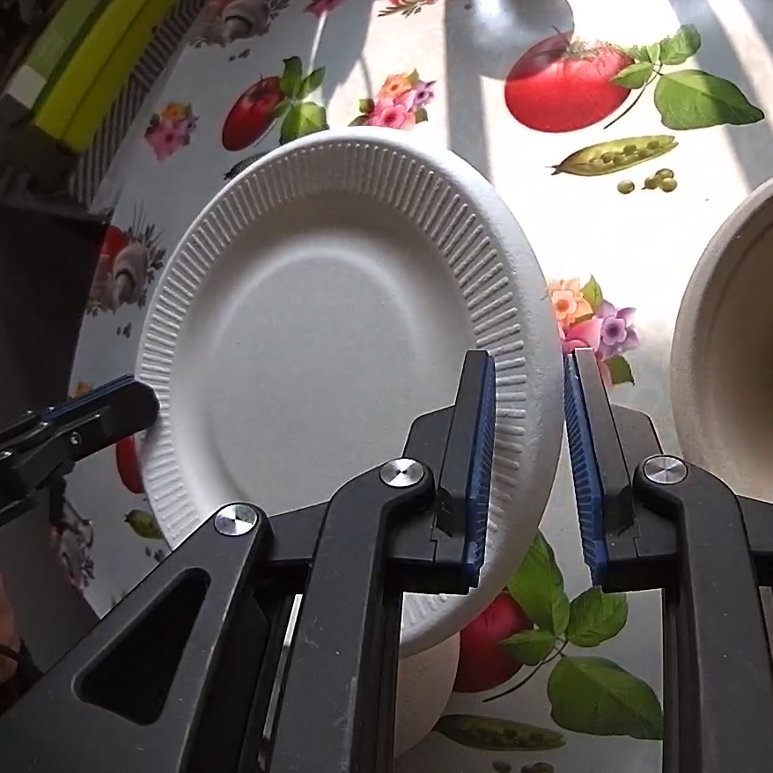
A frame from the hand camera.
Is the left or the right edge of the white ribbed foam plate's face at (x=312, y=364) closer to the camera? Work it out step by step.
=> Normal (right, down, forward): x=-0.54, y=-0.11, z=-0.84
Result: the right edge
